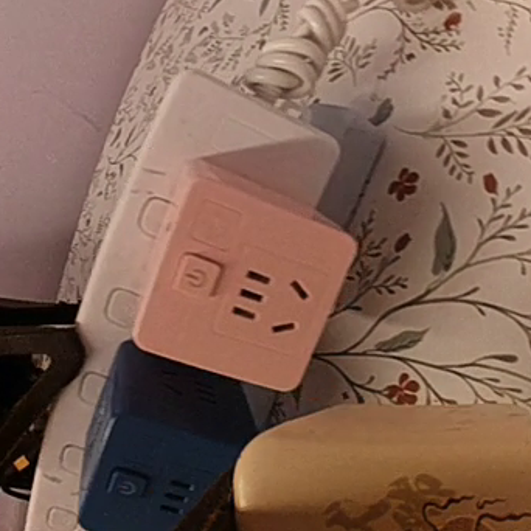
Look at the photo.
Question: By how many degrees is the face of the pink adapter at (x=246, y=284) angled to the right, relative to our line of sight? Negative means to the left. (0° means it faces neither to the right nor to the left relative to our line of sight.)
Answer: 6

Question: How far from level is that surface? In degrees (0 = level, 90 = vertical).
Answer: 70°

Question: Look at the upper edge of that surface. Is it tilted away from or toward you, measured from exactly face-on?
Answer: toward

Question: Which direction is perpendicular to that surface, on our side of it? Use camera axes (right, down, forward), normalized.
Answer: x=0.14, y=0.30, z=-0.94

